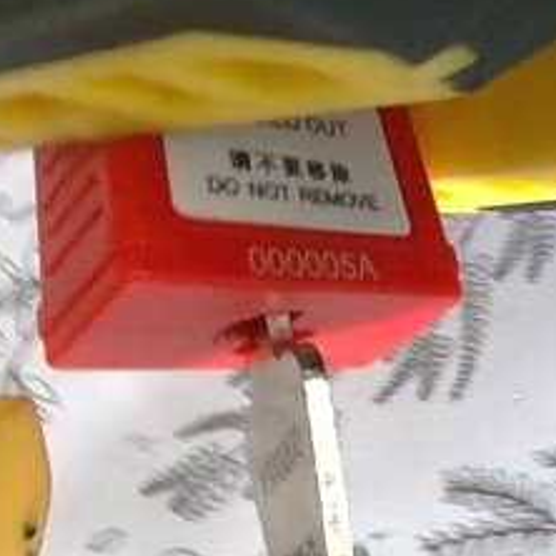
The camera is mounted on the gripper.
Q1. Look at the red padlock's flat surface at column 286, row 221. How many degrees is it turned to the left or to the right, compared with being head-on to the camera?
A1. Right by 33°.

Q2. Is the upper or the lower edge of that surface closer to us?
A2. Lower.

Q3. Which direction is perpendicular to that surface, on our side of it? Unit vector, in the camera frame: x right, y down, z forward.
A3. x=0.49, y=-0.38, z=-0.79

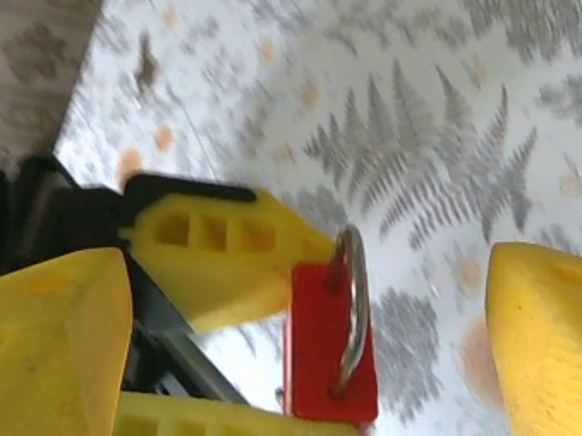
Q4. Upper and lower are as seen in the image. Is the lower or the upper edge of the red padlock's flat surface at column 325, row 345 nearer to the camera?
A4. Lower.

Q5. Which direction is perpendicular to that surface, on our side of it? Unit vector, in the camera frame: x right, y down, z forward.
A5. x=0.06, y=-0.48, z=-0.87

